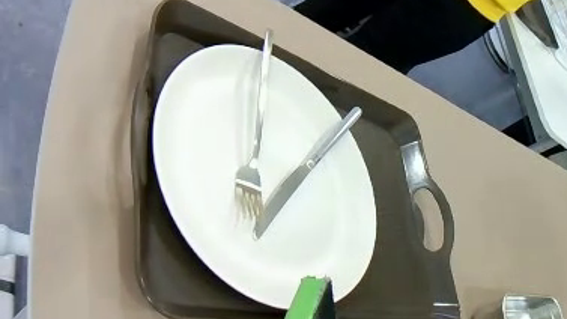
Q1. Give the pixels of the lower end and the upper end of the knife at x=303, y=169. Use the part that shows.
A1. x=250, y=233 and x=358, y=107

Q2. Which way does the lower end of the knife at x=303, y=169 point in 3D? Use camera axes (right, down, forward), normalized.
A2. [-0.53, 0.56, -0.64]

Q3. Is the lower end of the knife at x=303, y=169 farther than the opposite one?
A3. no

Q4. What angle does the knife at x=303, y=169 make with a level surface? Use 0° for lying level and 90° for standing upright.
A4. 7 degrees

